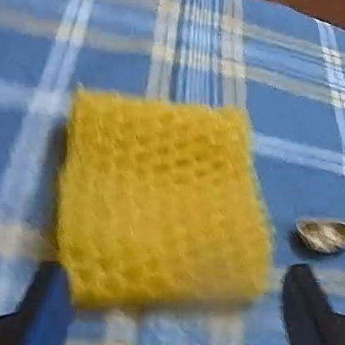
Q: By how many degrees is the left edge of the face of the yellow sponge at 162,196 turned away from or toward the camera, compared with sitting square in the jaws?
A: toward by 14 deg
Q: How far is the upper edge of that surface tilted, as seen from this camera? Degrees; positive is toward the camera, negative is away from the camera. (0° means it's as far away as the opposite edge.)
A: -27
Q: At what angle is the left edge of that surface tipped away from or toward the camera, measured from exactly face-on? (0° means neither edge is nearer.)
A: toward by 15 deg
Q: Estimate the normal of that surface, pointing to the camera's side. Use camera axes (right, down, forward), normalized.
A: [0.25, -0.48, -0.84]
